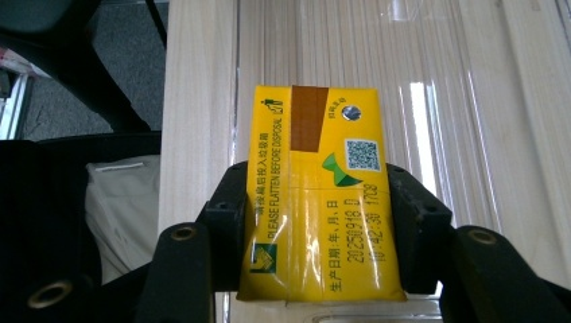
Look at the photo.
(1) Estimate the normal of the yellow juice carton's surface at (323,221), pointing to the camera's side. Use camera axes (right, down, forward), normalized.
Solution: x=0.03, y=-0.38, z=-0.93
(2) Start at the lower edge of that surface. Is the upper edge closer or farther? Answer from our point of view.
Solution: farther
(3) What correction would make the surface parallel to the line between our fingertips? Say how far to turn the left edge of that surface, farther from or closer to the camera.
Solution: turn it 1° farther from the camera
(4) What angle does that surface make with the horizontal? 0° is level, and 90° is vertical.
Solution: 9°
